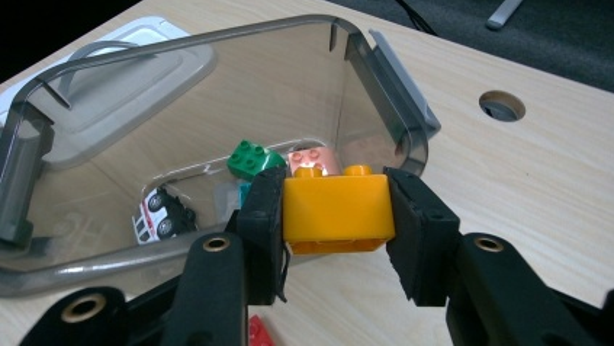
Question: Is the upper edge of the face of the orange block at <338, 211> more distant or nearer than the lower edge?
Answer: more distant

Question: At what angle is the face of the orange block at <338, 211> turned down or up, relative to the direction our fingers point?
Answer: 40 degrees up

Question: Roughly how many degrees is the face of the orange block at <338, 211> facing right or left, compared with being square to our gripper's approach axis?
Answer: 2 degrees left

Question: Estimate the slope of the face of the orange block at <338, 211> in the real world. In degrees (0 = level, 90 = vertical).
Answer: 10 degrees

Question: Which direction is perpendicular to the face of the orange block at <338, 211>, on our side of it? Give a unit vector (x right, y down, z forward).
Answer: (-0.01, -0.39, -0.92)

